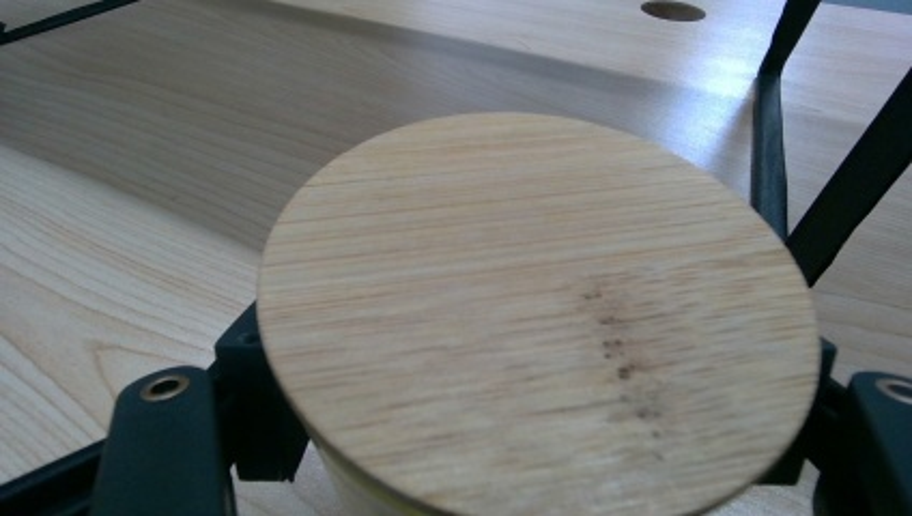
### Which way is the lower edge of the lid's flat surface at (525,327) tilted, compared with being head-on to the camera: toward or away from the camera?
Toward

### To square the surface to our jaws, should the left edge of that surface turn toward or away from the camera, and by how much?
Turn it 1° away from the camera

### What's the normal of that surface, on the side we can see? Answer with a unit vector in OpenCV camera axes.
(0.03, -0.66, -0.75)

